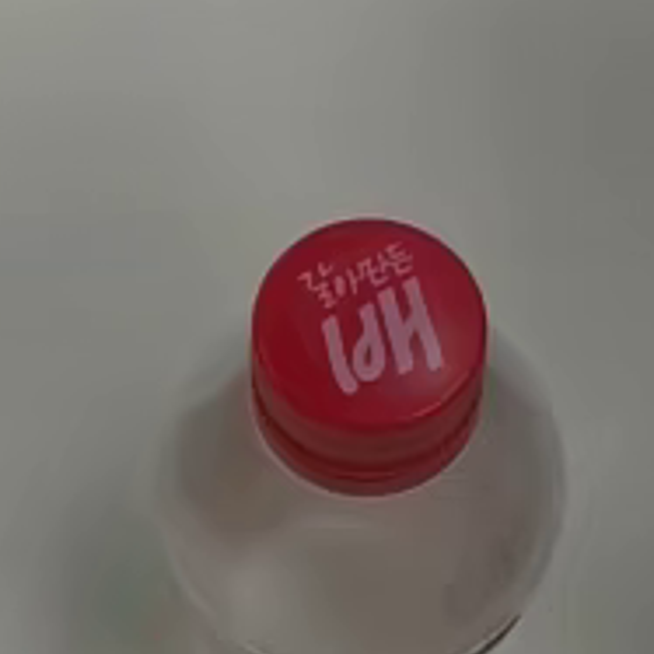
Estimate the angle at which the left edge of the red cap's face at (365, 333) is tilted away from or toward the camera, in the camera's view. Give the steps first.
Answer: Normal (right, down, forward): x=0.00, y=-0.38, z=-0.93
Result: 1 degree toward the camera
